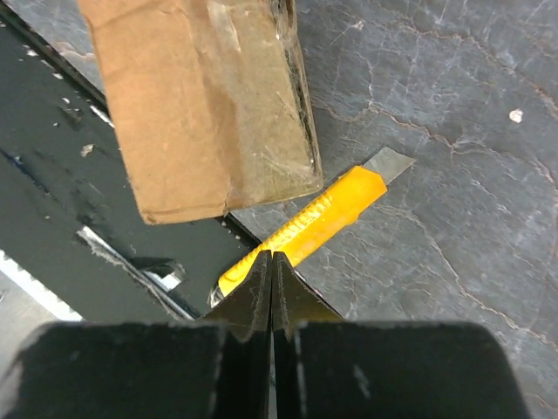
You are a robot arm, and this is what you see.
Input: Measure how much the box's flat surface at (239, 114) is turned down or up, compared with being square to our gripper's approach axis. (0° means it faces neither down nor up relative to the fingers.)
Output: 38 degrees up
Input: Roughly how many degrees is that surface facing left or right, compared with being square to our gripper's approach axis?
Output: 7 degrees right
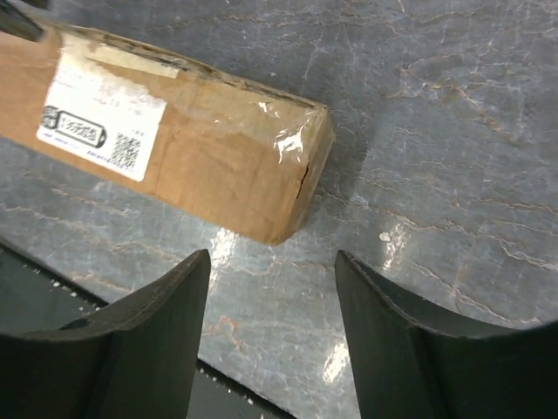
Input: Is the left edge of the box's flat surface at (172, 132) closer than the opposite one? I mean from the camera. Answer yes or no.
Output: no
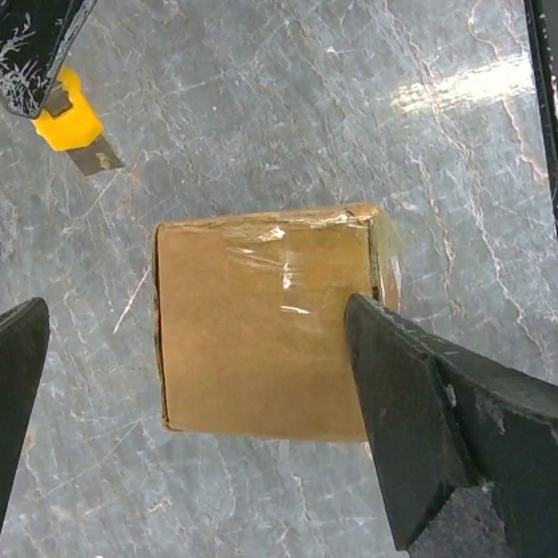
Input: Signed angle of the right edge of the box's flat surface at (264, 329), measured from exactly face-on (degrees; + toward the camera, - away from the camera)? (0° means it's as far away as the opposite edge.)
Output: 15
